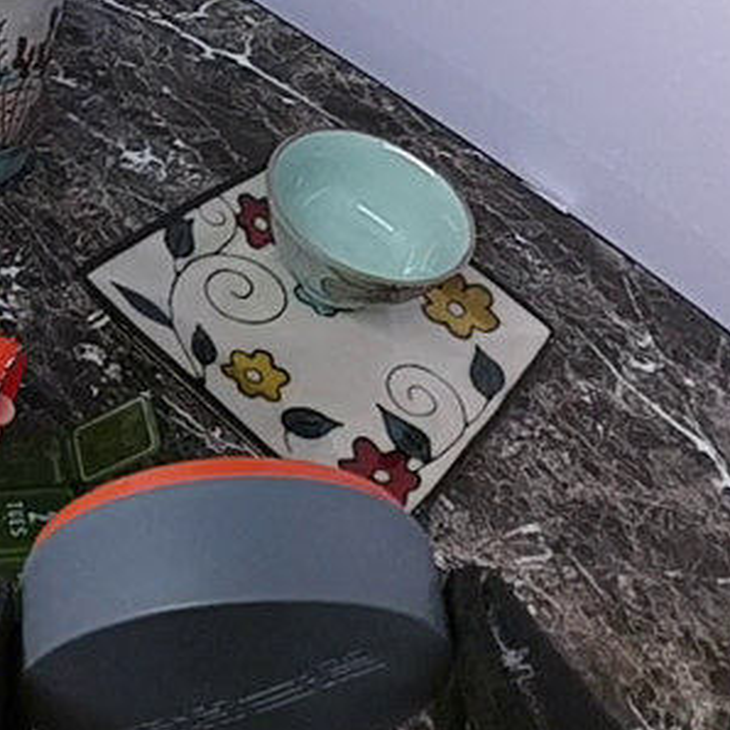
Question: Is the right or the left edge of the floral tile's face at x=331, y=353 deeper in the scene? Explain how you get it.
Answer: Normal (right, down, forward): x=0.36, y=-0.59, z=-0.72
Result: the right edge

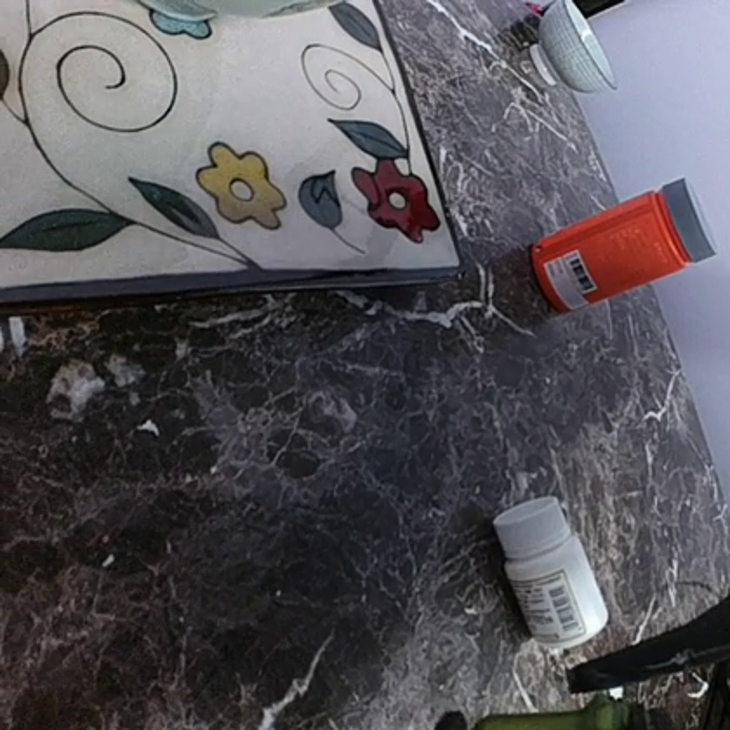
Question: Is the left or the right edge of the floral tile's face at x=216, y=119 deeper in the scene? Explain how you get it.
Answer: Normal (right, down, forward): x=0.68, y=-0.34, z=-0.64
Result: the right edge

